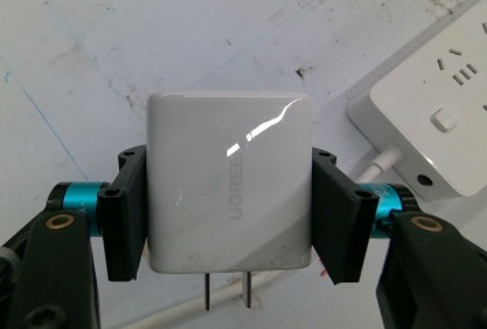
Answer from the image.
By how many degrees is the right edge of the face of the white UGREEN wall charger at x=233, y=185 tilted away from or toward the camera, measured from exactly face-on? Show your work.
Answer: Normal (right, down, forward): (0.24, 0.01, -0.97)
Result: 12 deg away.
